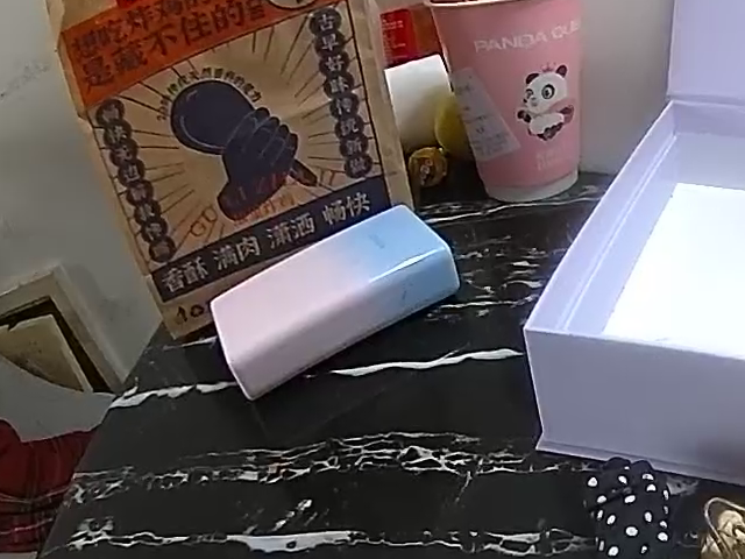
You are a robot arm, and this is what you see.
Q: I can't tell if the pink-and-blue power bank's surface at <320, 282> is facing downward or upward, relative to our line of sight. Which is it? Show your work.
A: Normal (right, down, forward): x=-0.29, y=-0.79, z=-0.54
Result: Up
